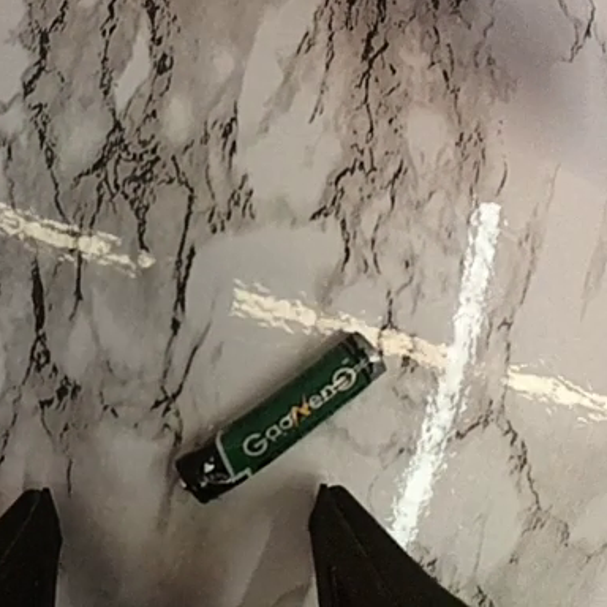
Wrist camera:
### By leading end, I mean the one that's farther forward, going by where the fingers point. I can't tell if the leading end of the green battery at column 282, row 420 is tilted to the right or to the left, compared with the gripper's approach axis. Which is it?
right

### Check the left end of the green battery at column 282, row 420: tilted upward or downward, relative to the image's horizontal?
down

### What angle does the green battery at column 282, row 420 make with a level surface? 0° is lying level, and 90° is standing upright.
3 deg

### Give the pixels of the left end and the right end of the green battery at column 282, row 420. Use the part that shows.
column 186, row 487 and column 375, row 348

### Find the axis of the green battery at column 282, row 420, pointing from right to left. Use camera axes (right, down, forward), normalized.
x=-0.78, y=0.58, z=-0.23

